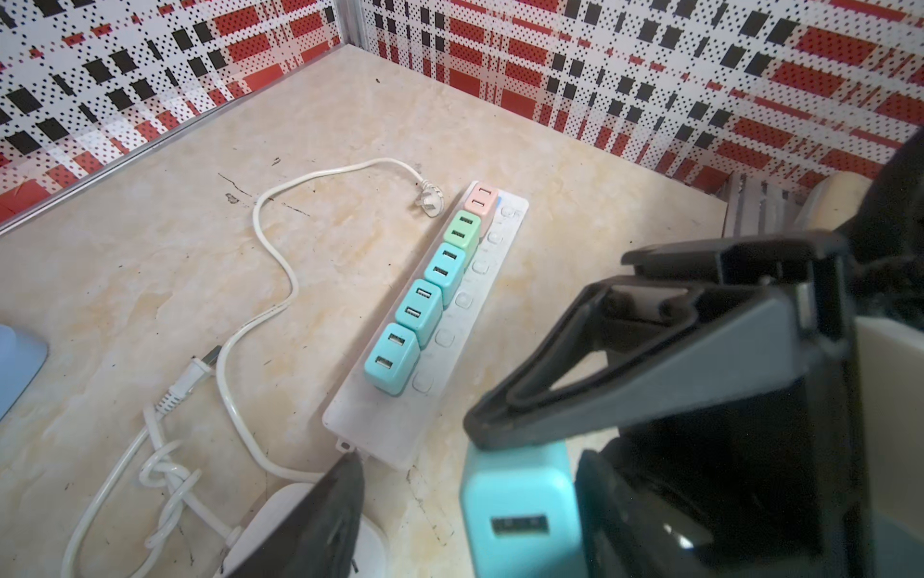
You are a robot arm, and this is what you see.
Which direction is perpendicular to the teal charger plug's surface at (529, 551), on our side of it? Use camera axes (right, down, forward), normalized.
x=-0.14, y=0.16, z=-0.98
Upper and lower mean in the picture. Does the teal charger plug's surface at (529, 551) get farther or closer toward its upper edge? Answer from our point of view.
closer
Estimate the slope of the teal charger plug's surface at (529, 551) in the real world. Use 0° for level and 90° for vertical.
43 degrees
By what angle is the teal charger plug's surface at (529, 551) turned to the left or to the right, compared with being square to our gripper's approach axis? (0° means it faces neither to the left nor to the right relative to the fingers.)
left by 8 degrees
